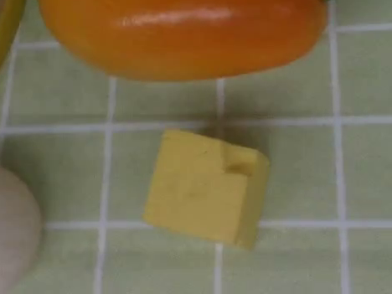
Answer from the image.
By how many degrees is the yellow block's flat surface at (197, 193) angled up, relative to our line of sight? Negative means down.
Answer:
4
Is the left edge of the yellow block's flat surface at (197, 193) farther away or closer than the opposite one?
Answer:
Farther away.
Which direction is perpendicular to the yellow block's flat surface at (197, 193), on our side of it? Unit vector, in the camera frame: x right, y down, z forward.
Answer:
x=-0.24, y=-0.12, z=-0.96
